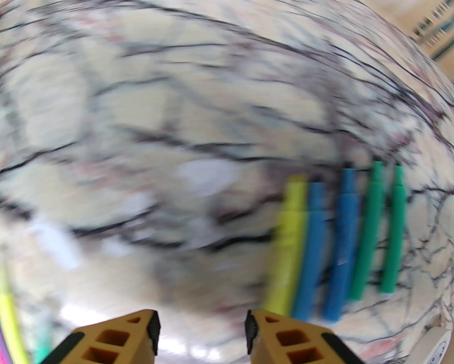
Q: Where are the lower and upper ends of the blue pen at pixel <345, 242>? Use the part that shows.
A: <330, 320> and <348, 162>
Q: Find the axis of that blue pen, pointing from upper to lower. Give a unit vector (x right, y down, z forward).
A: [-0.15, 0.95, -0.26]
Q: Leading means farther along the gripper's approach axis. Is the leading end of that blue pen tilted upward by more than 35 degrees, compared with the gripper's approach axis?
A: Yes
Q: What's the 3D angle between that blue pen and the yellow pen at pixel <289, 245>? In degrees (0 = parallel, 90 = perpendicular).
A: 1 degree
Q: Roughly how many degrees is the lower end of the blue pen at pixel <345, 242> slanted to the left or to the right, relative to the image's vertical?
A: 6 degrees left
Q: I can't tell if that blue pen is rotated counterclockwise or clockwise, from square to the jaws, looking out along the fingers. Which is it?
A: CW
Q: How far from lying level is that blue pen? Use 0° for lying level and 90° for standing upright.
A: 3 degrees
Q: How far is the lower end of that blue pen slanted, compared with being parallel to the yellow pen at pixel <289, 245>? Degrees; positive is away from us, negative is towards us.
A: -1
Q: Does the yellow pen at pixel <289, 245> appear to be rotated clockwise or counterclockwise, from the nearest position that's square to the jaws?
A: CW
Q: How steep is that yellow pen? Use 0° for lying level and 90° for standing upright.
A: 2 degrees
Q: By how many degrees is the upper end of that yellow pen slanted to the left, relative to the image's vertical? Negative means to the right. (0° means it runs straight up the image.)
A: -8
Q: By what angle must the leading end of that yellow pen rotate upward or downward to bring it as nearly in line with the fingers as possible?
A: Turn it 50 degrees down
